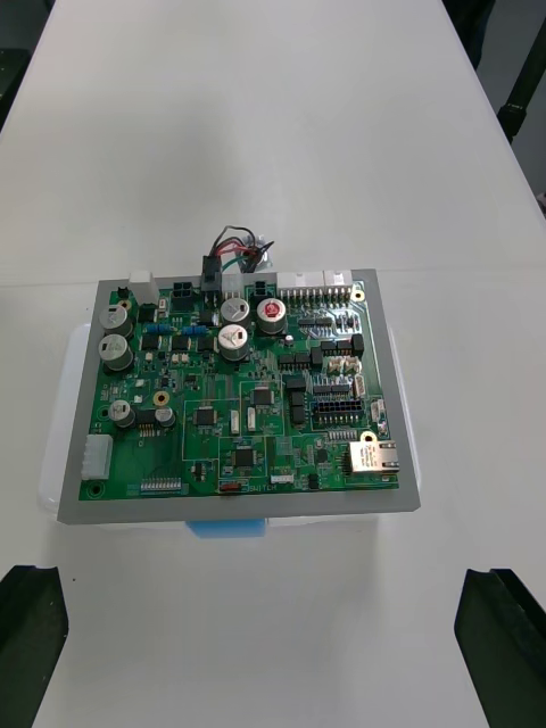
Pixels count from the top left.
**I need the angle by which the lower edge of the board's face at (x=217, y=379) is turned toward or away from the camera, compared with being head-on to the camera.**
27° toward

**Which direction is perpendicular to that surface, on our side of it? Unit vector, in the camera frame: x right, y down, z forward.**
(-0.02, -0.48, -0.88)

